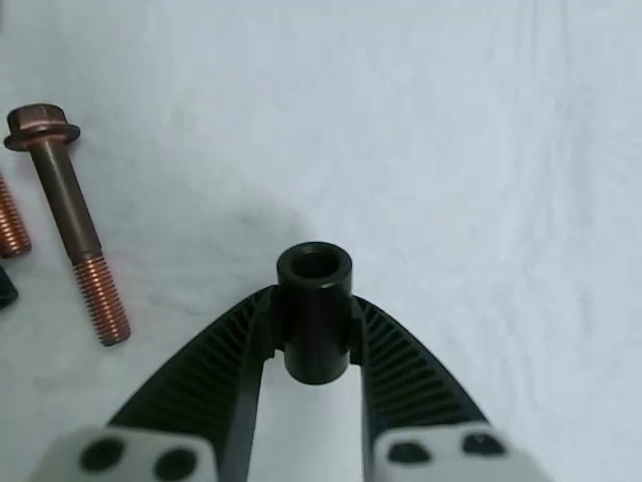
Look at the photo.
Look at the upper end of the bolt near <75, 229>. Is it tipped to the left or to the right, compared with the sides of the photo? to the left
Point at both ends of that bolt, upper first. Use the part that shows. <31, 105> and <117, 343>
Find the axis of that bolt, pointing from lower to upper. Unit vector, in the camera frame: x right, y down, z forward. x=-0.29, y=-0.95, z=-0.11
